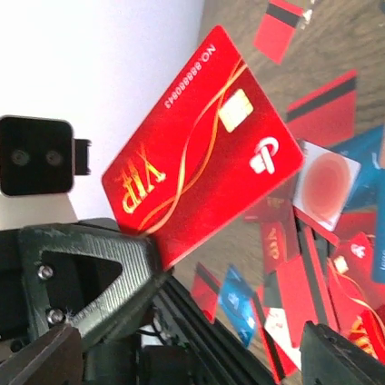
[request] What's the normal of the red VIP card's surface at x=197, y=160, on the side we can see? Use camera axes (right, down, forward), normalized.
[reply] (-0.68, 0.05, -0.73)
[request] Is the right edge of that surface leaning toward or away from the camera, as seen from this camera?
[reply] Toward
